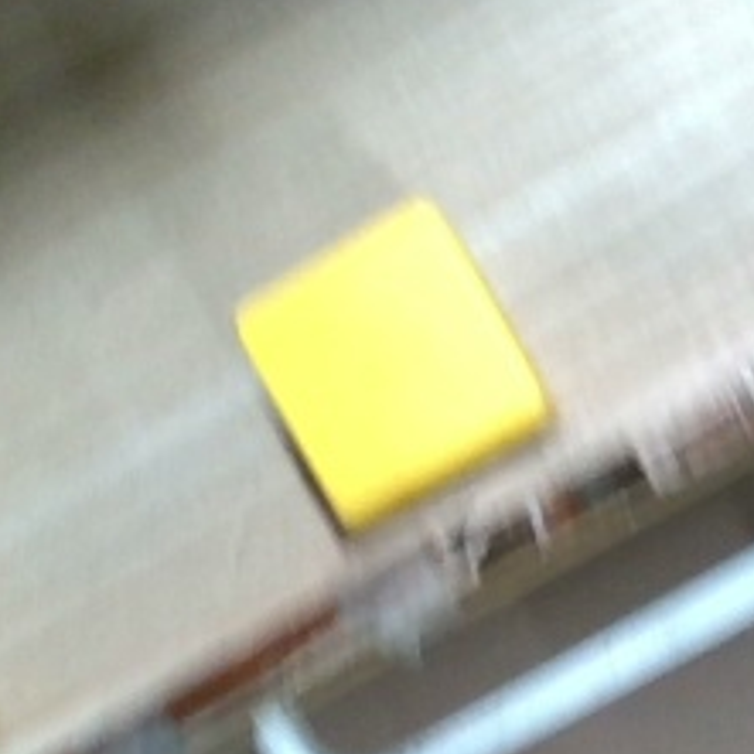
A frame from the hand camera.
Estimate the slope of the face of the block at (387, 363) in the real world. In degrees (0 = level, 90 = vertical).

5 degrees

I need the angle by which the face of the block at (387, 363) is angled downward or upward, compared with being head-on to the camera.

13 degrees up

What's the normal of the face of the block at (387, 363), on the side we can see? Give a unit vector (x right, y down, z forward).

(-0.18, -0.21, -0.96)

